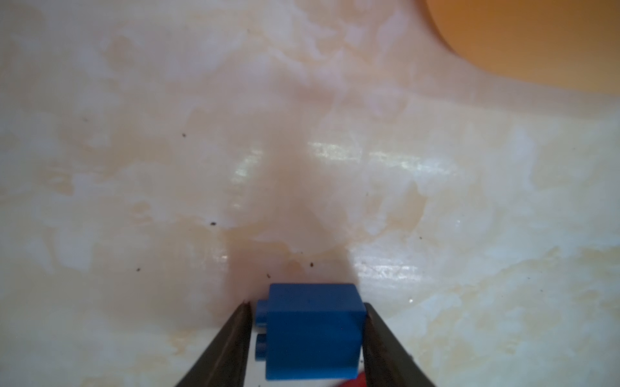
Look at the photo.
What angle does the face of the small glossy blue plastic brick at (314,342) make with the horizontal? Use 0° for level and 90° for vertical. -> 5°.
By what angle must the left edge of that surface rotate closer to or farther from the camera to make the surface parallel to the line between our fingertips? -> Turn it 3° farther from the camera.
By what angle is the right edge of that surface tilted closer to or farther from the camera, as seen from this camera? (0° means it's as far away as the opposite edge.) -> 7° farther.
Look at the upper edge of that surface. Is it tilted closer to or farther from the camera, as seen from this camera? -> Closer.
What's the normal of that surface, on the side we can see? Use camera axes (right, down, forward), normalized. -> x=0.08, y=0.17, z=-0.98
